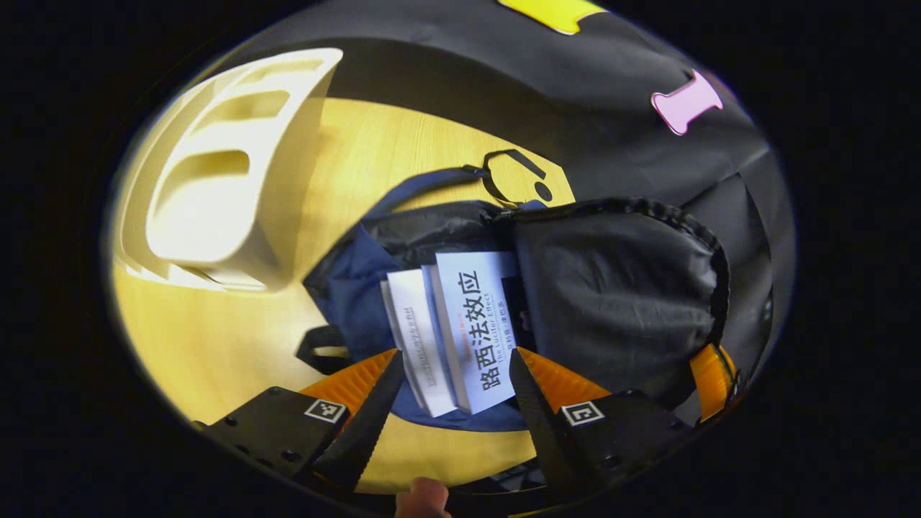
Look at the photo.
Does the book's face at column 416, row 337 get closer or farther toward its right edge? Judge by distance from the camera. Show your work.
Normal (right, down, forward): (0.41, -0.20, -0.89)
Result: farther

